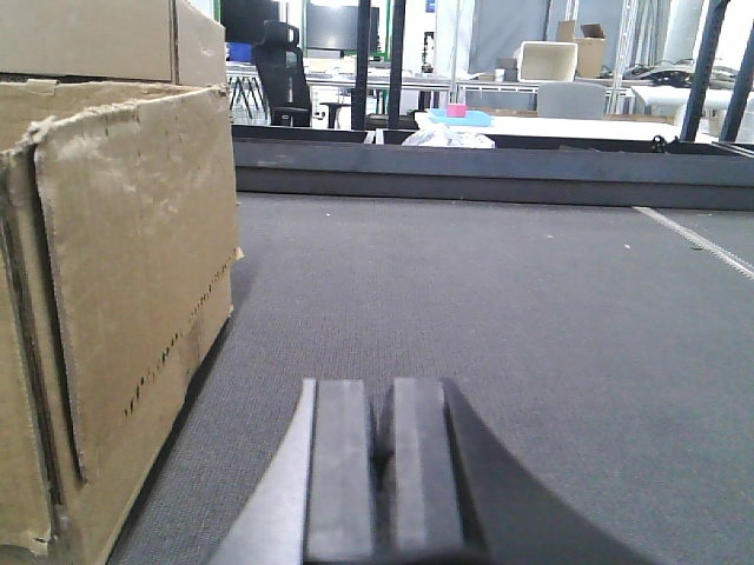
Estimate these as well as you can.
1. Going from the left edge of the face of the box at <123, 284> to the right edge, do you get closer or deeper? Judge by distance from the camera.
deeper
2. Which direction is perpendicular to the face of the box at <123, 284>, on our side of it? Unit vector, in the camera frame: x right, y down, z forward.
[1.00, 0.06, 0.05]
